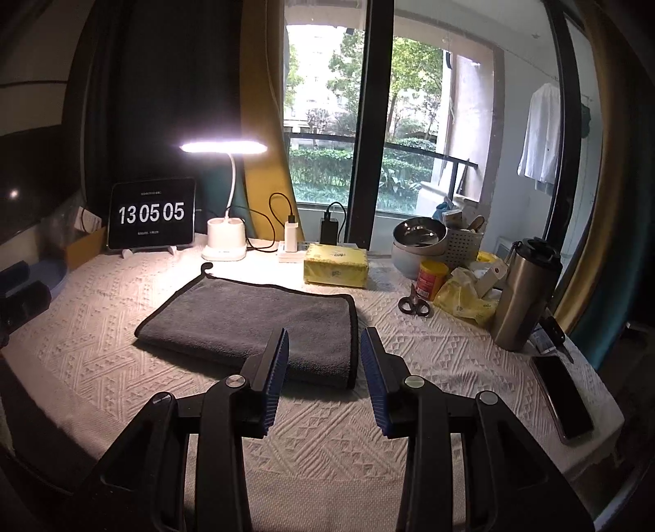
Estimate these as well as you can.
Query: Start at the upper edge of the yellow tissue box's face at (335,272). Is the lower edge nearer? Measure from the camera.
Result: Nope
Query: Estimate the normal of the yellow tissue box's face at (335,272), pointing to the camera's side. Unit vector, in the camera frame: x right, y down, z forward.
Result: x=-0.06, y=0.39, z=-0.92
